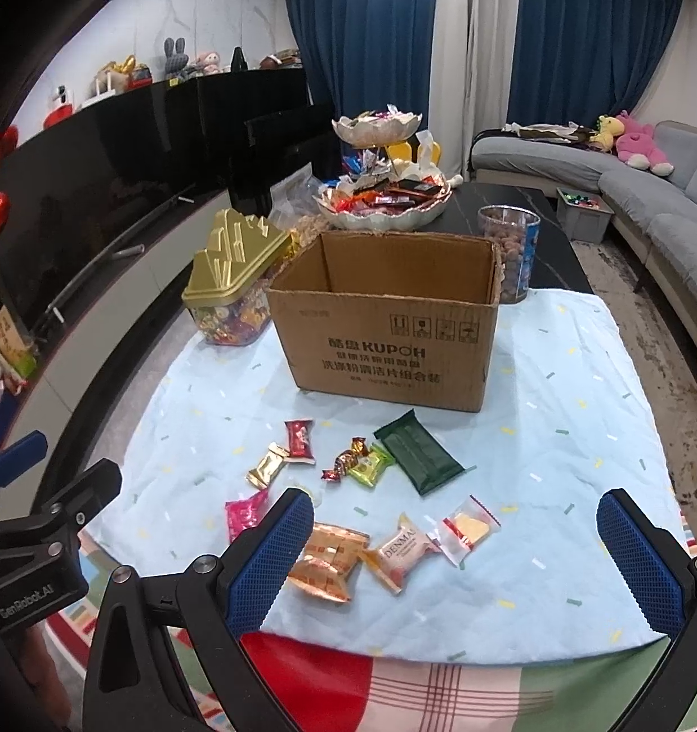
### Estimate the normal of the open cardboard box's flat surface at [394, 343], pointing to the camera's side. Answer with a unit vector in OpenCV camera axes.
(-0.32, 0.71, -0.63)

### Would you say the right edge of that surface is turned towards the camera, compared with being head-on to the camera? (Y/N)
Y

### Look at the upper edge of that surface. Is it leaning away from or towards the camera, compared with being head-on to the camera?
towards the camera

